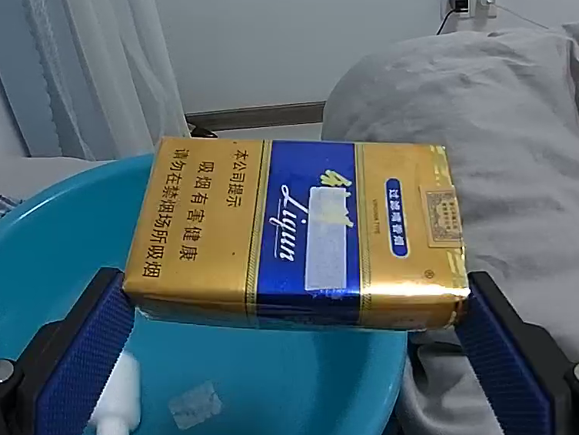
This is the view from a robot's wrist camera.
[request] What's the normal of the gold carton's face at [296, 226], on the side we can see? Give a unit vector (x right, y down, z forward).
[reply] (-0.01, -0.57, -0.82)
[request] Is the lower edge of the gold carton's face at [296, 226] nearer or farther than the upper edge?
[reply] nearer
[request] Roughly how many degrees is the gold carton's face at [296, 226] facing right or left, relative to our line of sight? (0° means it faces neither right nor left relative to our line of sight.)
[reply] 0 degrees
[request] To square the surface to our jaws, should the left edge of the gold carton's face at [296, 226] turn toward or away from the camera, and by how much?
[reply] turn it 1 degree toward the camera
